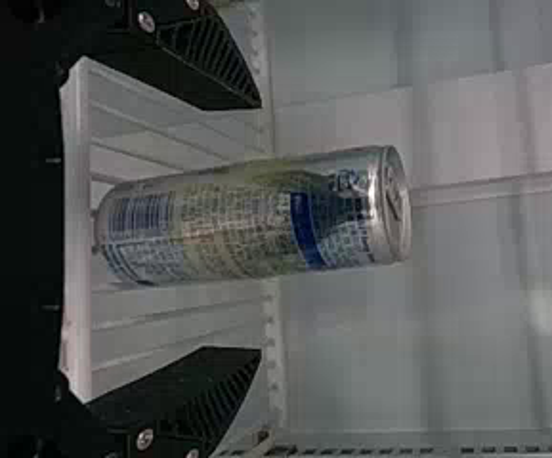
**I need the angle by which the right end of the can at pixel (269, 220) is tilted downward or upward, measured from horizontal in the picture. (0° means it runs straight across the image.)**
upward by 8 deg

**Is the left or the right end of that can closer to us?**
the right end

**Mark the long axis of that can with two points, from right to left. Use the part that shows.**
(409, 201) and (96, 245)

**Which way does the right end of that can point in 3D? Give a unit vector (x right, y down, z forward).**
[0.89, -0.13, -0.45]

